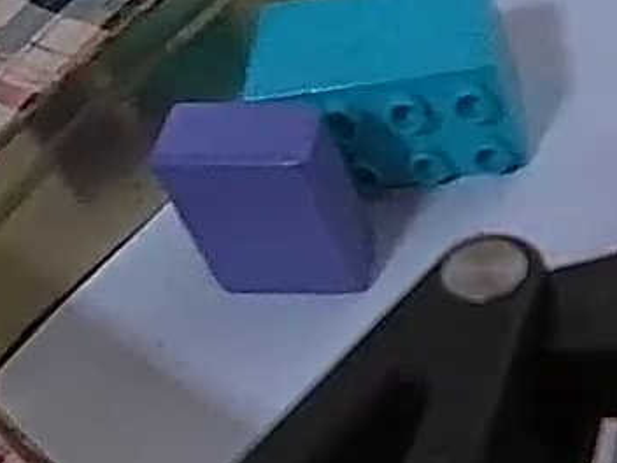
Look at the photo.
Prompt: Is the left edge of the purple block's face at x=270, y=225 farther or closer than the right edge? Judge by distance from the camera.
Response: Farther

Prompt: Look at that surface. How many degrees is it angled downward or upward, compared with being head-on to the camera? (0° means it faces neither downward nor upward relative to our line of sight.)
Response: 48° downward

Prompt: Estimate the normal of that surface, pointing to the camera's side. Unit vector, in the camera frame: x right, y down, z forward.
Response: [-0.19, 0.73, -0.66]

